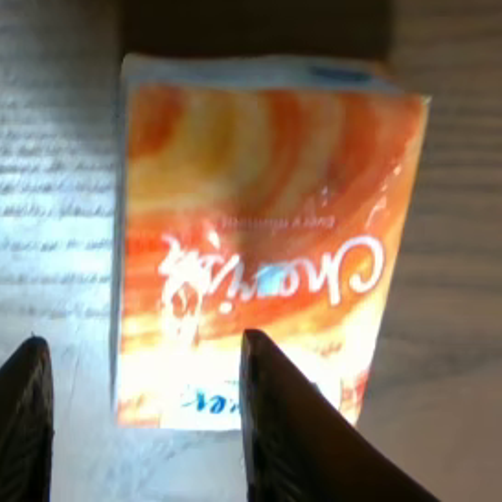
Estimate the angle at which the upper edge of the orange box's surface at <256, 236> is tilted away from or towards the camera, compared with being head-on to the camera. Towards the camera by 26°.
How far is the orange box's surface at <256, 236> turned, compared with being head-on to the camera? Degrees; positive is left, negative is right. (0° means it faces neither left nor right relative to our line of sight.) -12
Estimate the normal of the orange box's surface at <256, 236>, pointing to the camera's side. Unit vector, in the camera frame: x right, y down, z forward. [0.19, 0.45, -0.87]
